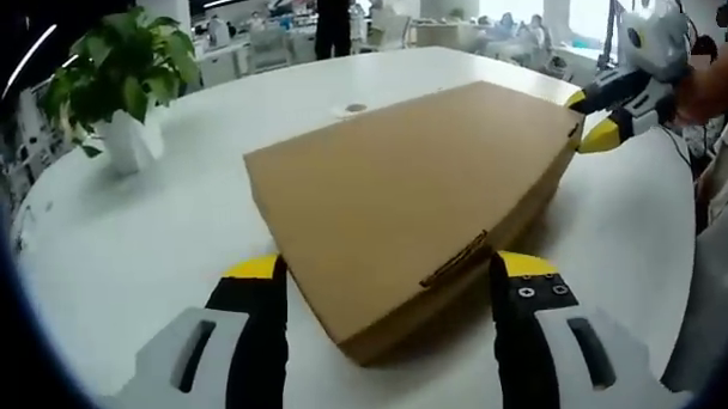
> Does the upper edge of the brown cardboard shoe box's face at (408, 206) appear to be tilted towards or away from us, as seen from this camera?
Away from us
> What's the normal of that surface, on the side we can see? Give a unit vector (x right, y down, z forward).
[-0.08, -0.72, -0.69]
